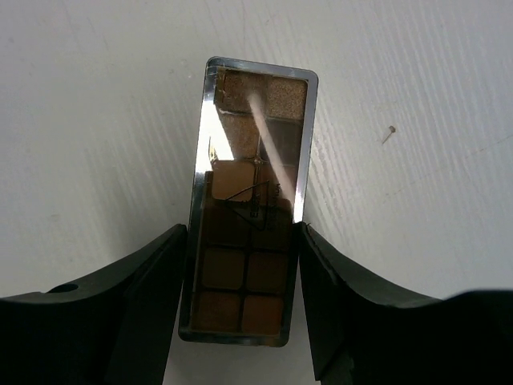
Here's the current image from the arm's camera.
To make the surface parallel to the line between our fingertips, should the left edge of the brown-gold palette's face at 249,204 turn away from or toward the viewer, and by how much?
Turn it away from the viewer by 4 degrees.
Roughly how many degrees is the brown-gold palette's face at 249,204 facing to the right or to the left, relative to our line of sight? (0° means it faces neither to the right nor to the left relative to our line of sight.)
Right by 3 degrees.
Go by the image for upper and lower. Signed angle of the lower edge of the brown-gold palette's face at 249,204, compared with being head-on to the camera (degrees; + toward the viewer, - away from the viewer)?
-3
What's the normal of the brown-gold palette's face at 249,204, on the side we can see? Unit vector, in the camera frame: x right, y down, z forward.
[0.07, 0.02, -1.00]
